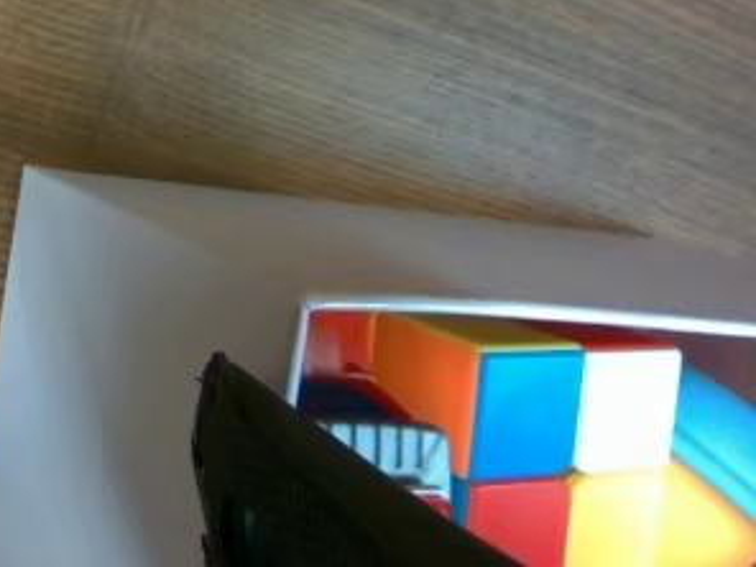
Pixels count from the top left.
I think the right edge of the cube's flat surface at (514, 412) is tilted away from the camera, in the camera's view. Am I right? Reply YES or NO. YES
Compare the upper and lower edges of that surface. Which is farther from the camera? Lower
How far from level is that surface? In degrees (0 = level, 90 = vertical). 1 degree
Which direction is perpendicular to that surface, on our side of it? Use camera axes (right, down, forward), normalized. [0.64, 0.25, -0.73]
